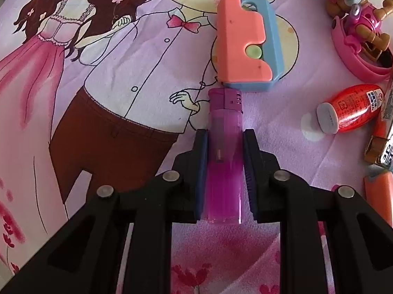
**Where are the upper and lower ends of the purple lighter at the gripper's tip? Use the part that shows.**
227,88 and 220,223

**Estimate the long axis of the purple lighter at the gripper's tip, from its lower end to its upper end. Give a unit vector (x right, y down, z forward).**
x=0.07, y=-1.00, z=0.02

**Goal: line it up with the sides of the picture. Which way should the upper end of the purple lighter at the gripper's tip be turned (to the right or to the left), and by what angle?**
Turn it left by 3°.

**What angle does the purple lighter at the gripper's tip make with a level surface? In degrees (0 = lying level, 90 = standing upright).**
3°.

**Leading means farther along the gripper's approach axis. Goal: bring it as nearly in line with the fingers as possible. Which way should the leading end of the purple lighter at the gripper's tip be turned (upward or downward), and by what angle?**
Turn it down by 55°.

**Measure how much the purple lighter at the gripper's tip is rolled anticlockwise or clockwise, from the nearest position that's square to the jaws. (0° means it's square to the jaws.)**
Clockwise by 3°.

